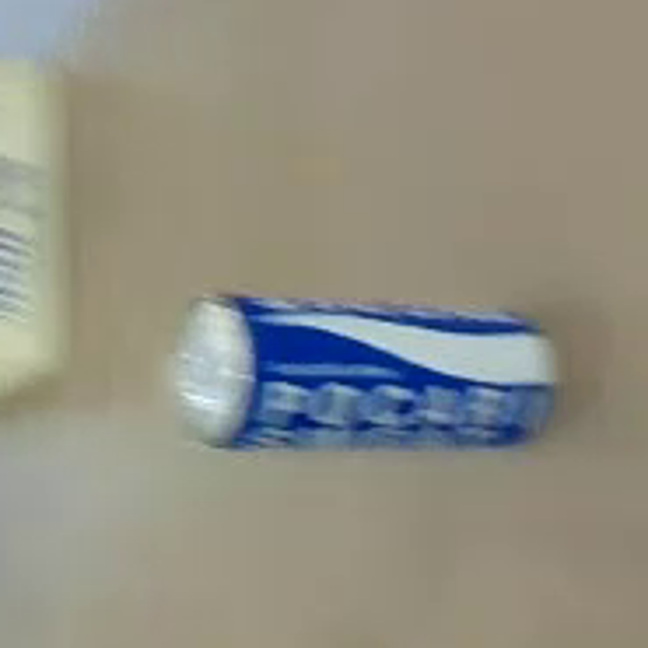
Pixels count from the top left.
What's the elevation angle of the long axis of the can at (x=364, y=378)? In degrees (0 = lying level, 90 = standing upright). 86 degrees.
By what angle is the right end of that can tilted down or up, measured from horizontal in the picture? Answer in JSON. {"direction": "down", "degrees": 2}
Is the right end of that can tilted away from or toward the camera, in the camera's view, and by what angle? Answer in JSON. {"direction": "away", "degrees": 32}
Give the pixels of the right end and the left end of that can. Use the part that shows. (x=555, y=383) and (x=173, y=373)
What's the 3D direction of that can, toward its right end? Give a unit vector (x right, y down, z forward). x=0.87, y=0.04, z=0.49
